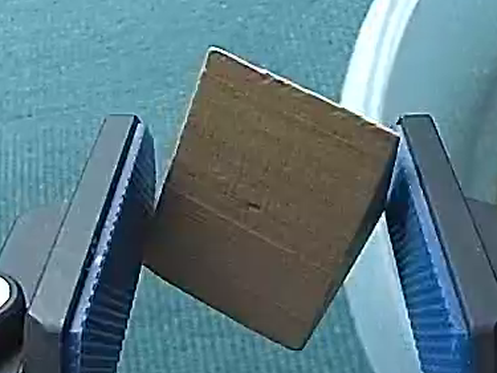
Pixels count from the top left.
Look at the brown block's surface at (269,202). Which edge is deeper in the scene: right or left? the left edge
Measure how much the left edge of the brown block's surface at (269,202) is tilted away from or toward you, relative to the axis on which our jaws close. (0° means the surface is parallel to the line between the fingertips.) away from me by 17°
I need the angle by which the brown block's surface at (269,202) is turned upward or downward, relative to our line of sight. downward by 20°
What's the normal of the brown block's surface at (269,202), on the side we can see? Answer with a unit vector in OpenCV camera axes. x=-0.32, y=0.31, z=-0.90
